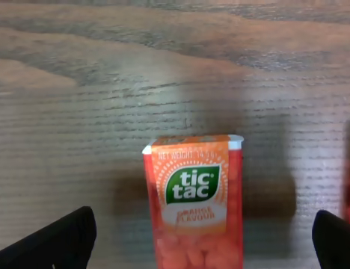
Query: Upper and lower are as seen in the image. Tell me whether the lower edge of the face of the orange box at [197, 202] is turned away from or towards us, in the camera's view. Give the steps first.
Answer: Normal (right, down, forward): x=-0.10, y=0.19, z=-0.98
Result: away from us
